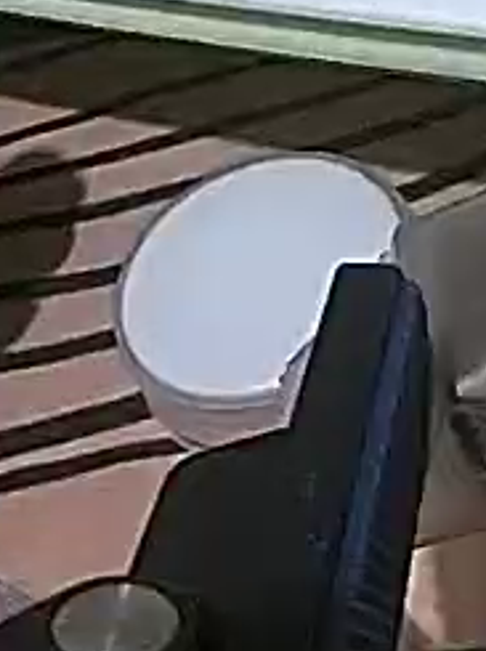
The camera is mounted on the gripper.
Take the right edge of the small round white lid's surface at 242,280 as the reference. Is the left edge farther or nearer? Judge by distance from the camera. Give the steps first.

Normal (right, down, forward): [-0.37, -0.58, -0.73]
Result: Farther.

